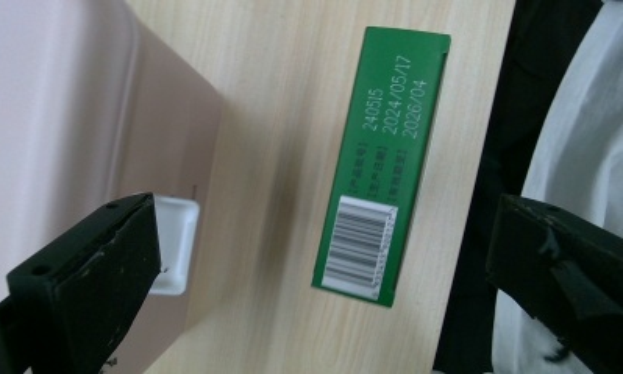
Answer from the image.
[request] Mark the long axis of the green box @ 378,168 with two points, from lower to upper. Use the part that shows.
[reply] 350,297 and 408,29
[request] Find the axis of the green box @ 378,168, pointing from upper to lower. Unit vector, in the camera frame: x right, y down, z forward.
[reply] (-0.21, 0.98, 0.02)
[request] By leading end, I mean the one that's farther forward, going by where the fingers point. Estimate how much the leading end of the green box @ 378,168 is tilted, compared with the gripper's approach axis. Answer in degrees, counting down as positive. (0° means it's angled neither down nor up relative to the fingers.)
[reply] -74
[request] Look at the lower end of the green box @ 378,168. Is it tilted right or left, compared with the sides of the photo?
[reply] Left.
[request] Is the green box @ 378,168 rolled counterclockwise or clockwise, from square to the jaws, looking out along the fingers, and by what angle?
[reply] Clockwise by 12 degrees.
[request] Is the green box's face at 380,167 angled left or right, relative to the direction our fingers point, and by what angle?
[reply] Left by 11 degrees.
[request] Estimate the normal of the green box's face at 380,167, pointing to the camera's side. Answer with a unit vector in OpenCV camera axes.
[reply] (-0.12, -0.01, -0.99)
